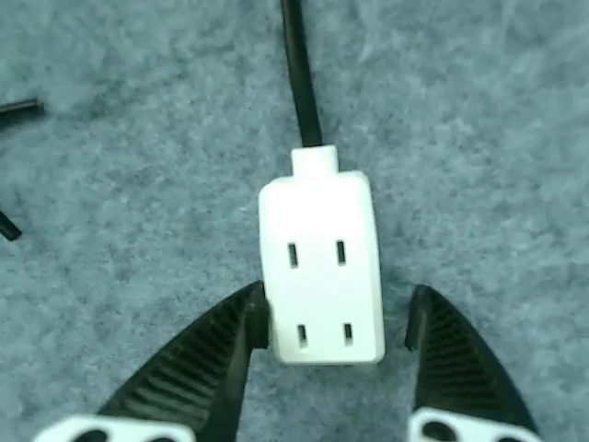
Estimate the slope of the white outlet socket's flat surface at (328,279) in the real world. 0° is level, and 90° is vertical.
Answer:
9 degrees
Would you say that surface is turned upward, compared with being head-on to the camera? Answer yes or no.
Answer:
No
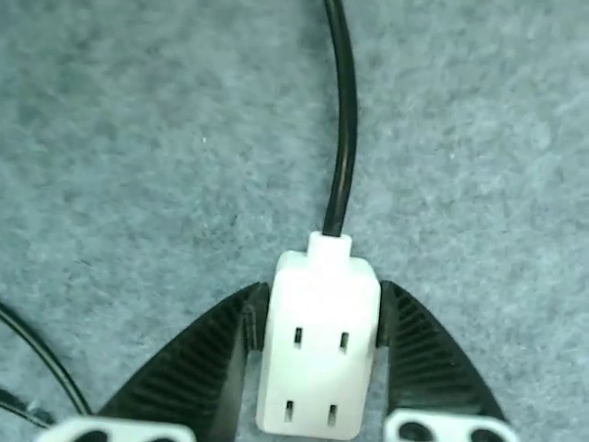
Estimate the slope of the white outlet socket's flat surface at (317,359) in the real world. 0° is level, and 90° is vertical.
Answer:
8 degrees
